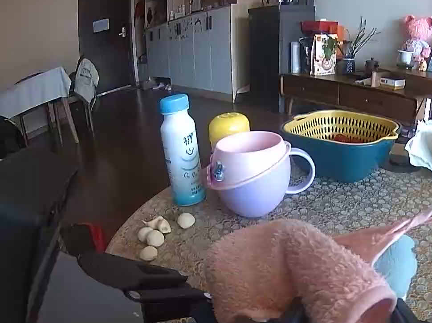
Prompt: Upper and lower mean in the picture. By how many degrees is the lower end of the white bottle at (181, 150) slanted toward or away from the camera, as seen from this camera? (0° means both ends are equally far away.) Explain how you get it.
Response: Ends: lower (190, 205); upper (174, 94)
Axis, upper to lower (right, down, forward): x=0.13, y=0.95, z=0.29
Result: away by 14 degrees

